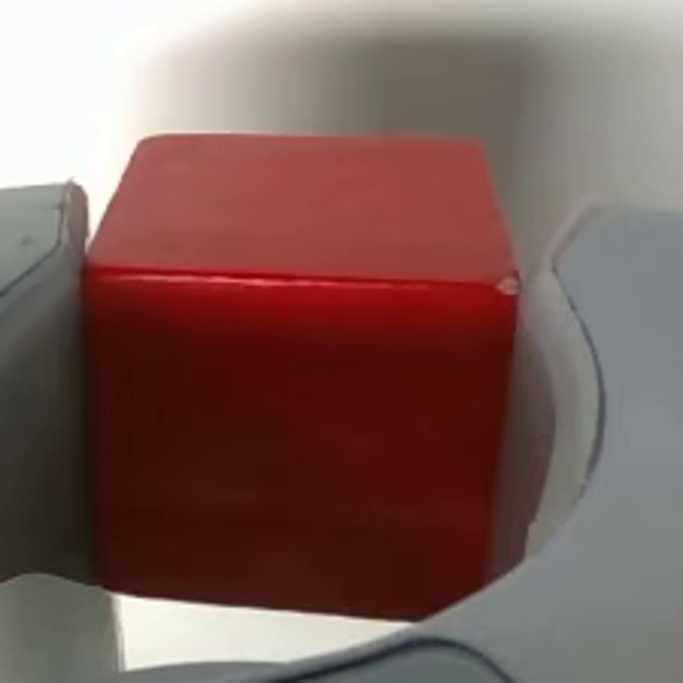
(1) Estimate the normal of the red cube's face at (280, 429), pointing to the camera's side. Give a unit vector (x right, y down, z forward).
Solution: x=-0.04, y=0.47, z=-0.88
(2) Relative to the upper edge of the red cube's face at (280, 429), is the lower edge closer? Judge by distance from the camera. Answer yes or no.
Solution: No
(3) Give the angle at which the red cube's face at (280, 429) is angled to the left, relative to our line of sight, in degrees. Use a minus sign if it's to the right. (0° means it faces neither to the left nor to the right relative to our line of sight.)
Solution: 6
